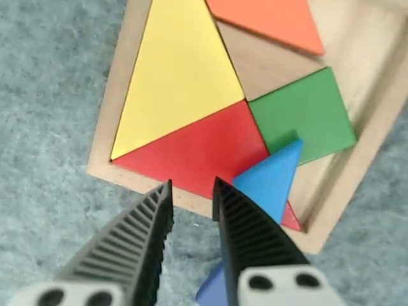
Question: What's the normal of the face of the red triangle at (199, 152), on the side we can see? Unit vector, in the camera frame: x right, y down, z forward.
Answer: x=-0.09, y=0.27, z=-0.96

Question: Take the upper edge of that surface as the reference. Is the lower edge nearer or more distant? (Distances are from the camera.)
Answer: more distant

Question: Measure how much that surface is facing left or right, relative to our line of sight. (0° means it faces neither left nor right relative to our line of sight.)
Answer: 6 degrees left

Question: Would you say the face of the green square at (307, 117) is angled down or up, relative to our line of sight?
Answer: down

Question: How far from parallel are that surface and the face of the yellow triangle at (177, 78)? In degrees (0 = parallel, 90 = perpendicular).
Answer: 1 degree

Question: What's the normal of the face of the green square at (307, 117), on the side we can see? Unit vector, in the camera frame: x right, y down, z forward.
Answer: x=-0.09, y=0.26, z=-0.96

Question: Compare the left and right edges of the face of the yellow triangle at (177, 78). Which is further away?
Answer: left

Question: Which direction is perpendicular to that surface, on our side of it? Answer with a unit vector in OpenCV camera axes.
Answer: x=-0.10, y=0.26, z=-0.96

